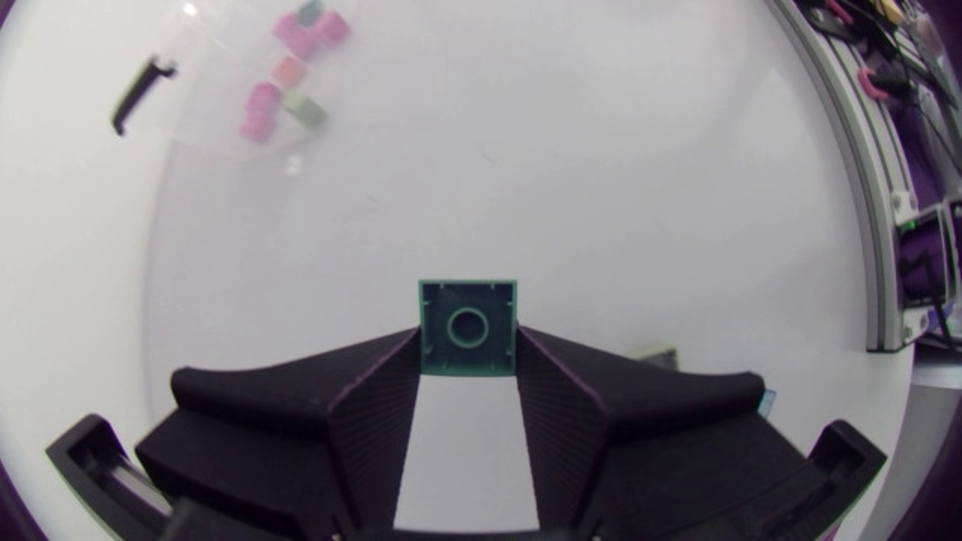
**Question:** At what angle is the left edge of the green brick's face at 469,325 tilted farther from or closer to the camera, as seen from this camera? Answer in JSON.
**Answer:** {"direction": "farther", "degrees": 3}

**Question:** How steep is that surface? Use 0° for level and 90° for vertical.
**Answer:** 15°

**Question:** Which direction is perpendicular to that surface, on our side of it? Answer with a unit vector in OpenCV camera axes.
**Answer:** (-0.01, -0.01, -1.00)

